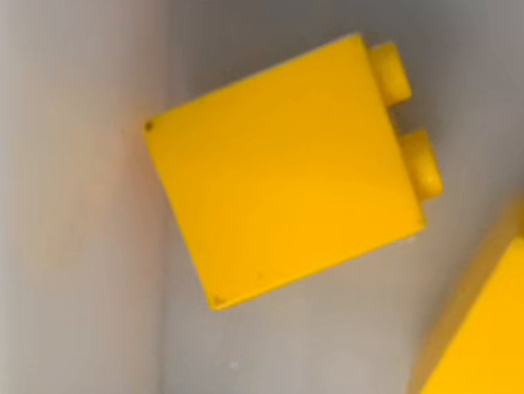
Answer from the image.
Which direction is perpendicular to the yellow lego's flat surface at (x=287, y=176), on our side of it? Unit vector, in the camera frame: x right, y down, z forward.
x=-0.13, y=0.17, z=-0.98

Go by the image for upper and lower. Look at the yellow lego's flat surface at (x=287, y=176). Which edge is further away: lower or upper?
the lower edge

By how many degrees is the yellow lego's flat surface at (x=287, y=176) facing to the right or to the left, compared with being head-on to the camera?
to the left by 6°

